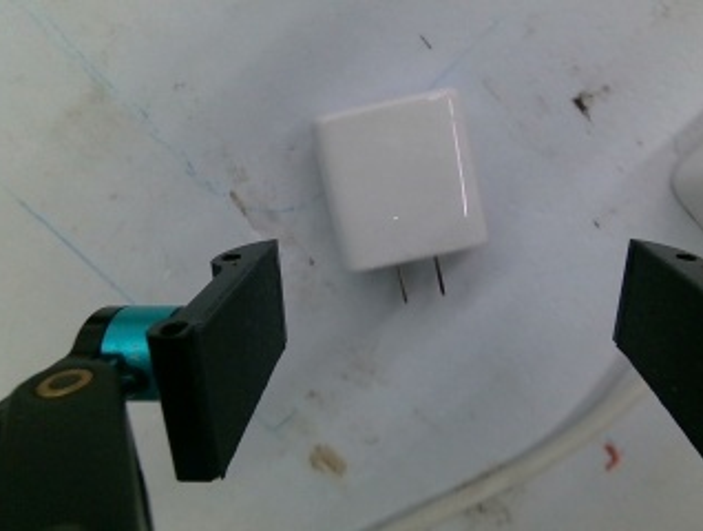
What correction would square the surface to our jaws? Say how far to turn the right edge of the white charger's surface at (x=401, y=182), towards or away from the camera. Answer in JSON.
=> {"turn": "none", "degrees": 0}
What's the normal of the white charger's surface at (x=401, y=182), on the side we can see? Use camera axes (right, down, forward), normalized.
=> (-0.11, 0.16, -0.98)
